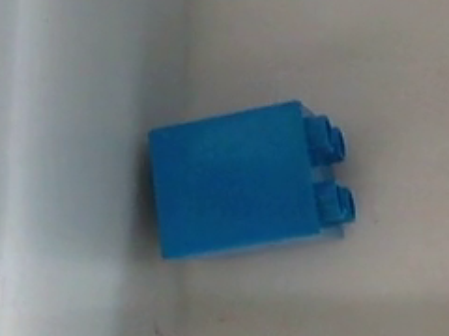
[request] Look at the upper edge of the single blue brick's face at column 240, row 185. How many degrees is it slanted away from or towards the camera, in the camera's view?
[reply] 8 deg away.
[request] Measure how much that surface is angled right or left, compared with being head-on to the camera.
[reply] 18 deg left.
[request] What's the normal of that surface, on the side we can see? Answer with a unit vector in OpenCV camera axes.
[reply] x=-0.32, y=-0.15, z=-0.93
